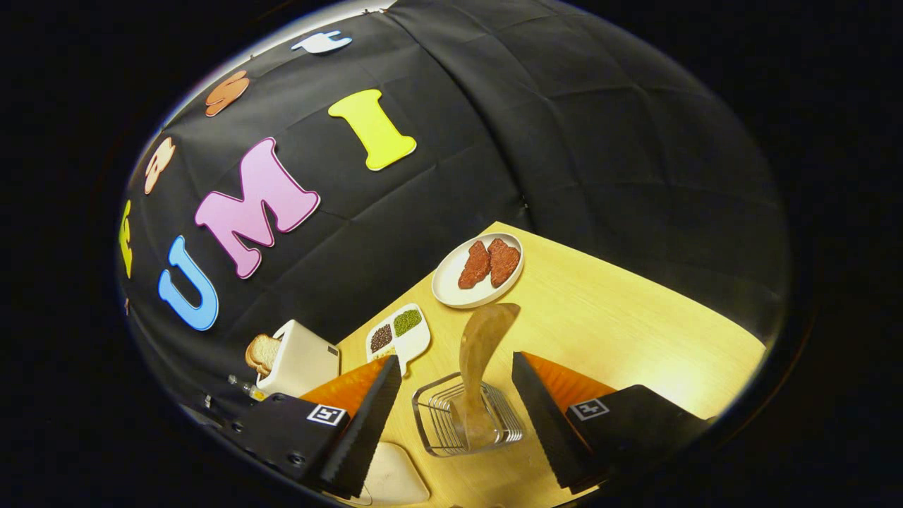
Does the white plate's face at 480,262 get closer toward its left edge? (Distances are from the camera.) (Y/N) N
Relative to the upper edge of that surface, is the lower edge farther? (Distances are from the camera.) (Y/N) N
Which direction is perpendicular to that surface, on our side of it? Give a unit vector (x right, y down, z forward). (-0.60, -0.62, -0.50)
